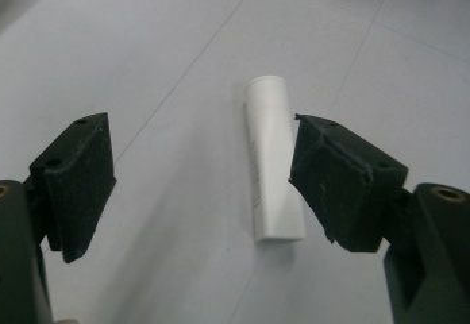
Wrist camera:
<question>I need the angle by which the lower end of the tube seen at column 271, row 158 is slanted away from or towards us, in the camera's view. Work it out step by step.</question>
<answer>Ends: lower column 277, row 240; upper column 265, row 75
Axis, upper to lower (right, down, forward): x=0.02, y=0.93, z=-0.37
Result: 24° towards us</answer>
